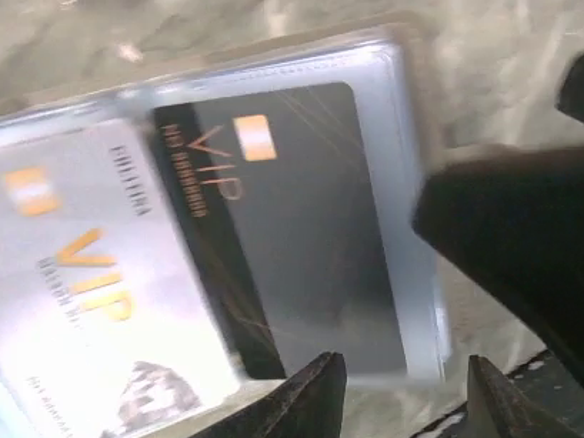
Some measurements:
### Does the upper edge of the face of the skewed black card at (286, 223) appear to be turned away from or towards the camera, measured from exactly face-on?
towards

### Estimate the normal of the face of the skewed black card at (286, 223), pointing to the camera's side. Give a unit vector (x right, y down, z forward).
(0.02, 0.33, -0.94)

